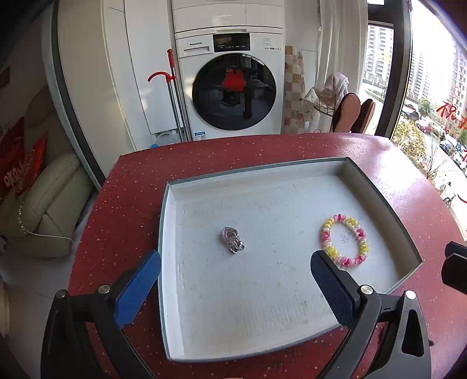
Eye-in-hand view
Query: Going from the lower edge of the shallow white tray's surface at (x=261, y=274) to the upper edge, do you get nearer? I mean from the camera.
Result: no
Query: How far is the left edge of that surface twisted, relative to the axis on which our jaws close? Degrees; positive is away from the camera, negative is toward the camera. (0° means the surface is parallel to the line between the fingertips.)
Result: 4
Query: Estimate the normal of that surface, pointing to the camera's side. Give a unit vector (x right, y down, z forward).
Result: (-0.07, -0.70, -0.71)
